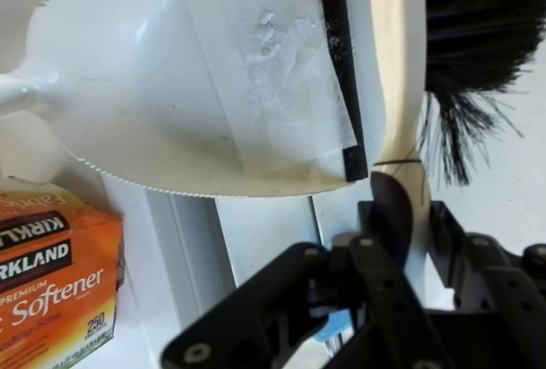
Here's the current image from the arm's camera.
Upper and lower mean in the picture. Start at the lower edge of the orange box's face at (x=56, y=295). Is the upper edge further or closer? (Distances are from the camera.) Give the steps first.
Normal (right, down, forward): x=0.93, y=0.19, z=-0.32
Result: Closer
